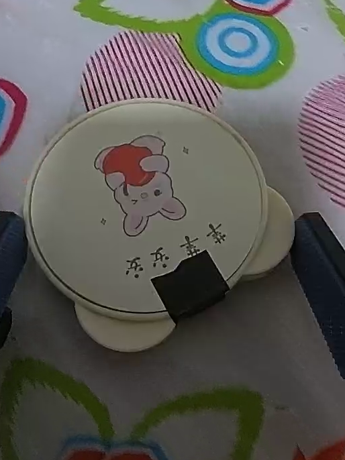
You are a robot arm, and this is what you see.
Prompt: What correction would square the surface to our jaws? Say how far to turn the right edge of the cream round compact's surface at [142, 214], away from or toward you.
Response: turn it 3° away from me

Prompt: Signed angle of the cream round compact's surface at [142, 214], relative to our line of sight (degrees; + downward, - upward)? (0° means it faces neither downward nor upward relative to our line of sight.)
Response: -20

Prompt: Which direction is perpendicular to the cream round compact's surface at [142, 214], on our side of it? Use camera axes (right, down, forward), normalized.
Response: [-0.02, -0.30, -0.95]

